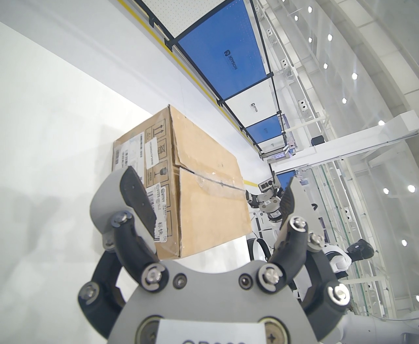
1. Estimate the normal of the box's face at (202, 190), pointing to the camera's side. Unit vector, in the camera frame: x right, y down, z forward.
[0.85, -0.26, -0.46]
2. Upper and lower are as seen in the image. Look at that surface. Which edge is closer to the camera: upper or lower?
The lower edge
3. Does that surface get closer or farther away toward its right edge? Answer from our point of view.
Farther away
